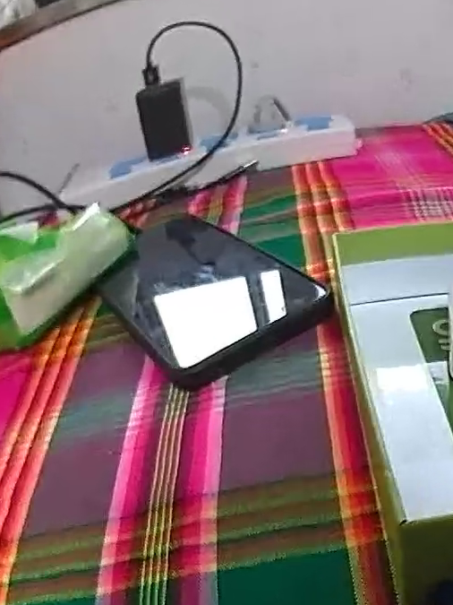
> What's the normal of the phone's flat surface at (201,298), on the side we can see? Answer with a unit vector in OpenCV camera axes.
x=-0.24, y=-0.84, z=-0.49
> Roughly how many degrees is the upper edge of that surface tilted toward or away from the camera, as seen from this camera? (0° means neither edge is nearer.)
61° away
